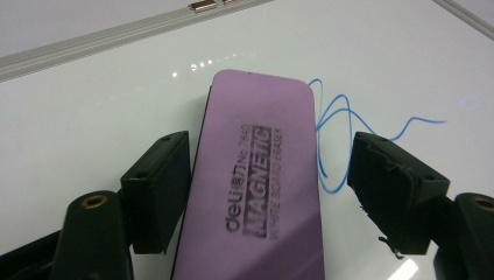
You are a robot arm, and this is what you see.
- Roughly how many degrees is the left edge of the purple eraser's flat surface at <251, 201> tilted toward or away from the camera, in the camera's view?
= Toward by 3°.
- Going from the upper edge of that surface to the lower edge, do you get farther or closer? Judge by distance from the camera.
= Closer.
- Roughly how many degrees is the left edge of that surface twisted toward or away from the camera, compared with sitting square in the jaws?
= Toward by 2°.
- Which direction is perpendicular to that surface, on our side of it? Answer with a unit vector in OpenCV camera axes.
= x=0.04, y=-0.49, z=-0.87
